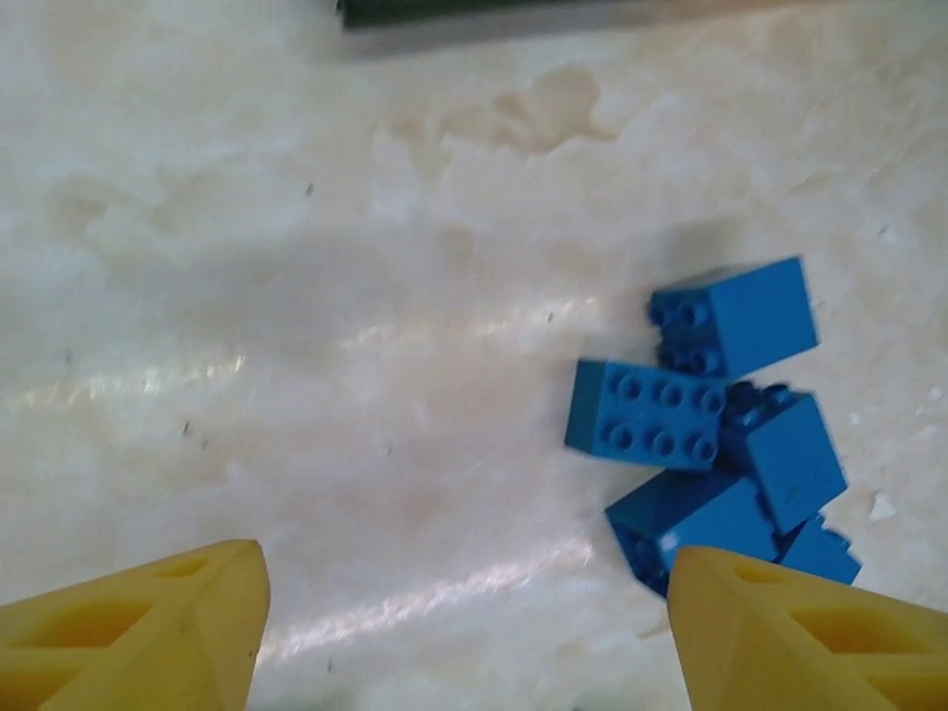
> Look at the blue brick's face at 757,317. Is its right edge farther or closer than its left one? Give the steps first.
Normal (right, down, forward): [0.29, 0.01, -0.96]
Result: Farther.
